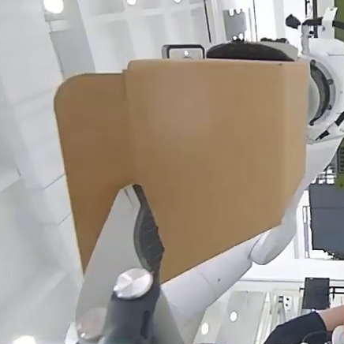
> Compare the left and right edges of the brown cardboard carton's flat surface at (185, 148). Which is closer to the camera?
Left.
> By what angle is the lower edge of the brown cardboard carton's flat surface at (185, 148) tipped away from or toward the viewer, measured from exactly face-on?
12° away.
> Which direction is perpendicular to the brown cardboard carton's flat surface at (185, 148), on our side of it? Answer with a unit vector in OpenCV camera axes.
x=0.35, y=0.24, z=-0.91
